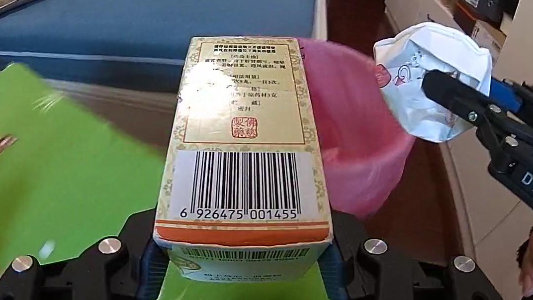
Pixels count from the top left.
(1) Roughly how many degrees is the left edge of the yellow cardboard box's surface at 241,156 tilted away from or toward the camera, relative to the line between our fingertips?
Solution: 1 deg away from the camera
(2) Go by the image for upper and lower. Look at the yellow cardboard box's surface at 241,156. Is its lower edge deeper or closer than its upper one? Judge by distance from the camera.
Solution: closer
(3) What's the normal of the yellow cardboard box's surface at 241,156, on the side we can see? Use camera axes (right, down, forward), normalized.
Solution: (0.05, -0.58, -0.81)
